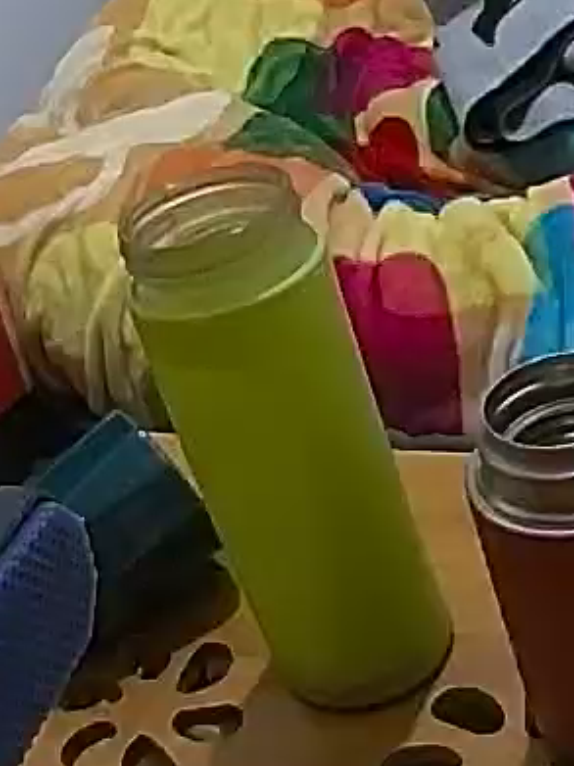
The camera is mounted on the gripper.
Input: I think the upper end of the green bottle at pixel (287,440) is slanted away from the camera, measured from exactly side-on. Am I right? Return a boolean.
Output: false
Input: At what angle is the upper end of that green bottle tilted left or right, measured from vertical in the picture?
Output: left by 21 degrees
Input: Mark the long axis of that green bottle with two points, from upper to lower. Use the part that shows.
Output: (193,176) and (394,698)
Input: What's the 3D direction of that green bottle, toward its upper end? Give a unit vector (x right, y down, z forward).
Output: (-0.29, -0.82, -0.49)
